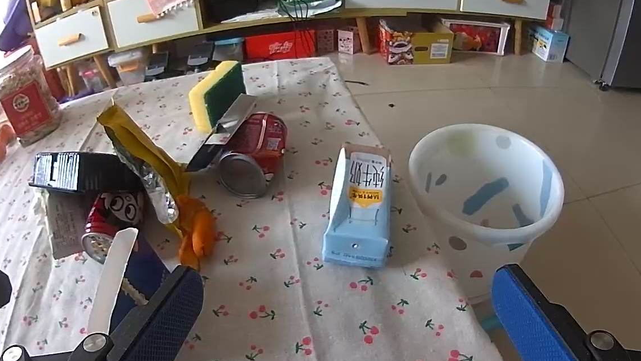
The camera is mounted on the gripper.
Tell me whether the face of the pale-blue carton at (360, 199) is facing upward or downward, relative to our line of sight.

Up

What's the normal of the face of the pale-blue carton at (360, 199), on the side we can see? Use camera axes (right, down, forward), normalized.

(0.03, -0.78, -0.63)

